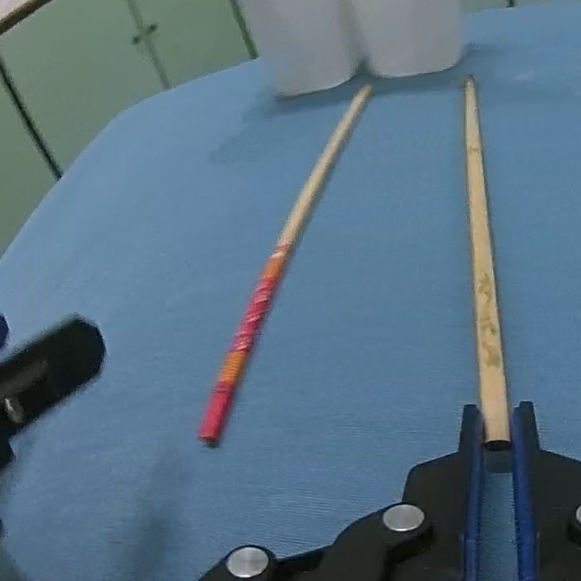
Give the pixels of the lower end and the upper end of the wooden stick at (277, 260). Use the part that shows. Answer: (207, 444) and (368, 85)
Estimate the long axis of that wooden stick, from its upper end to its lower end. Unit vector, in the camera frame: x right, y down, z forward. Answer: [-0.31, 0.75, -0.59]
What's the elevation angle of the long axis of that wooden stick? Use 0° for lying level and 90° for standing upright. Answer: 0 degrees
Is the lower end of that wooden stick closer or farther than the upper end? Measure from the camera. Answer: closer
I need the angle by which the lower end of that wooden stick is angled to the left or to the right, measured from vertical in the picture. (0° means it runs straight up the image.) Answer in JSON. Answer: {"direction": "left", "degrees": 24}
